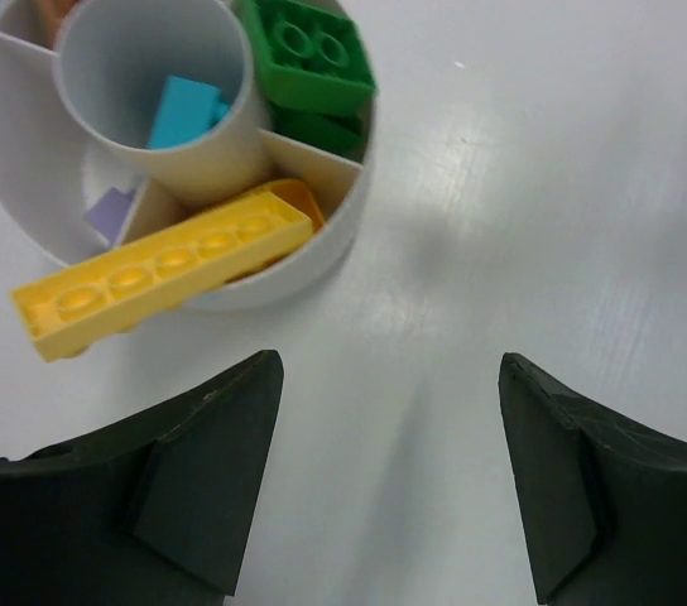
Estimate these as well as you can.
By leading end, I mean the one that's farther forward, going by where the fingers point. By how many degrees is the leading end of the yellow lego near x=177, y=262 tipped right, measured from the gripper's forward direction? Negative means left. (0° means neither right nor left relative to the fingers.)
45
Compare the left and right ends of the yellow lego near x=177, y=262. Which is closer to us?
left
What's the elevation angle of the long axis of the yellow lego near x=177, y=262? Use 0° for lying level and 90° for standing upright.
23 degrees
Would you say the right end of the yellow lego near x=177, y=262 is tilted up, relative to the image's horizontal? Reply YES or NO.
YES
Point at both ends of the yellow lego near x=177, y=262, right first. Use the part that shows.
x=303, y=203 and x=26, y=333
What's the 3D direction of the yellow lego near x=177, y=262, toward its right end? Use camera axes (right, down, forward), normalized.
x=0.76, y=-0.48, z=0.43
